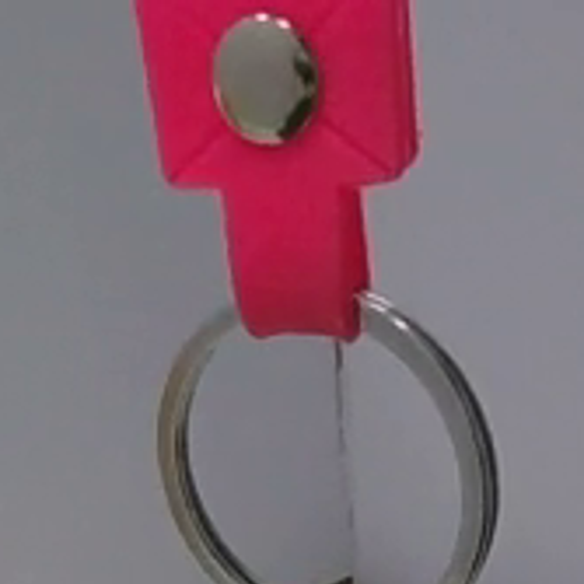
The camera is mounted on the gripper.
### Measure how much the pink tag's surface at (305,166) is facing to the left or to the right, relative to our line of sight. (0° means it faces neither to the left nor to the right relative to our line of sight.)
5 degrees to the left

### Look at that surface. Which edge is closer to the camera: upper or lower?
the upper edge

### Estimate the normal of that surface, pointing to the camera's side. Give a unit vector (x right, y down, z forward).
[-0.09, 0.34, -0.94]

